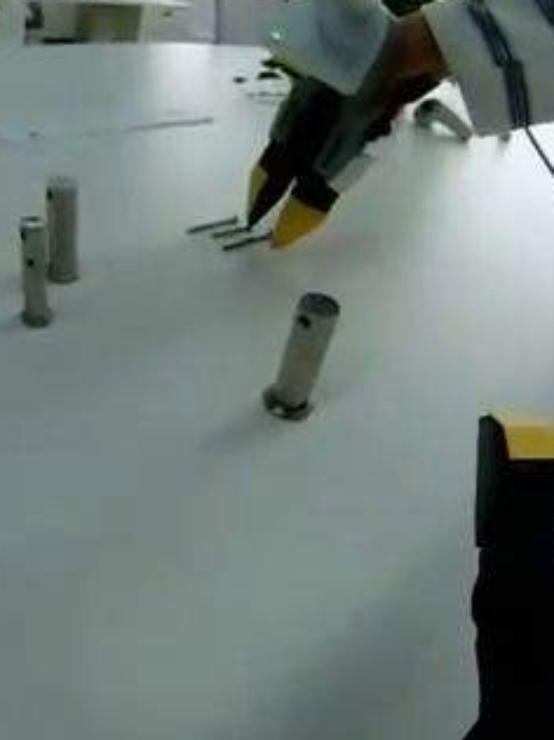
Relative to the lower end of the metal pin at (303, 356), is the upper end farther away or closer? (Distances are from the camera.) closer
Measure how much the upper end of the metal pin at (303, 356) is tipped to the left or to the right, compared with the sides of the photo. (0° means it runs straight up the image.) 18 degrees to the right
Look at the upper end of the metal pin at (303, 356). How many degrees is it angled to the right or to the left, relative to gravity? 1 degree to the left
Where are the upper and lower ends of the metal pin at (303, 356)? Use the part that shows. (322, 294) and (282, 418)
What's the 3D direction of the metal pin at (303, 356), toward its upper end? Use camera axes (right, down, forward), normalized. (0.20, -0.71, -0.68)
